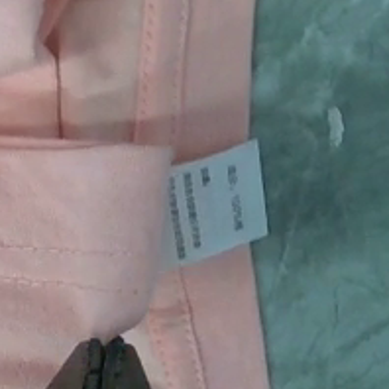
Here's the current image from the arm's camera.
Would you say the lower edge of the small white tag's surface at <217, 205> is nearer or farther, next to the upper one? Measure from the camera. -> farther
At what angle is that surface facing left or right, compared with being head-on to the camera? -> 26° right
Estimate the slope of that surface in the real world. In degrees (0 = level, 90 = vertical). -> 18°
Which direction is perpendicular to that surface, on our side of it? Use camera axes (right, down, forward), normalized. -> (0.40, 0.27, -0.88)
